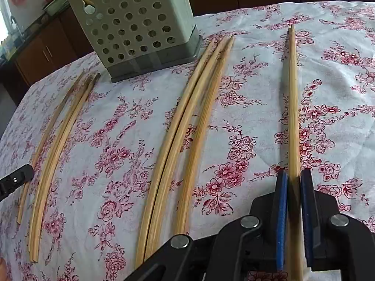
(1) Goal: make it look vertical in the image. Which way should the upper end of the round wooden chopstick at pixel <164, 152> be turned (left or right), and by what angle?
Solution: Turn it left by 18°.
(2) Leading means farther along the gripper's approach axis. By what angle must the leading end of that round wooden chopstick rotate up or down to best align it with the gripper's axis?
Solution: Turn it down by 34°.
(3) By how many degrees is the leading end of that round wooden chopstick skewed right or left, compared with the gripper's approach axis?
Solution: Left by 1°.
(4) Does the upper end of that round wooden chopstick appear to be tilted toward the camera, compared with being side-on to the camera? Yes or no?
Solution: No.
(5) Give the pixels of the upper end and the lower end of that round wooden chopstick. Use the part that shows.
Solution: <211, 42> and <138, 268>
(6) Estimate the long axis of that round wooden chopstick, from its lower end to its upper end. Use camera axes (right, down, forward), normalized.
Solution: [0.26, -0.81, 0.53]
